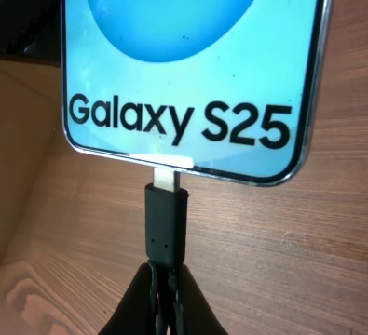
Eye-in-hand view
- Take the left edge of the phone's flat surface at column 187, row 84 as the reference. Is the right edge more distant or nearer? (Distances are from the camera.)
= nearer
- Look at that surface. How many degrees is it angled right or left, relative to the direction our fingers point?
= 31° left
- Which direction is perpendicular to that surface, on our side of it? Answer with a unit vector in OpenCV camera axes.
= [-0.46, 0.14, -0.88]
